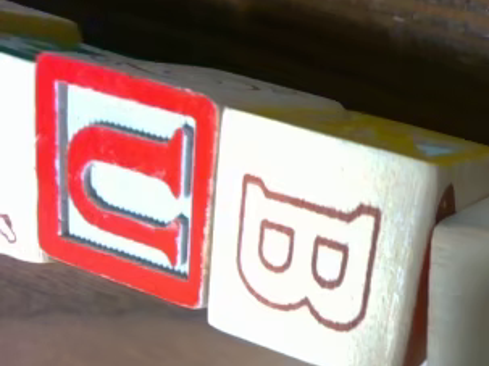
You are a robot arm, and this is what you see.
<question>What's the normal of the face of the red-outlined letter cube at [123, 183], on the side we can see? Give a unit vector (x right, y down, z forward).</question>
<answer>x=-0.66, y=0.10, z=-0.75</answer>
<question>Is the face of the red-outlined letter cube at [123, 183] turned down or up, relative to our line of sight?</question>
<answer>down</answer>
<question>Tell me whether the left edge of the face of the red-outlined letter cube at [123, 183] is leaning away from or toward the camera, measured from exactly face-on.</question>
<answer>away from the camera</answer>
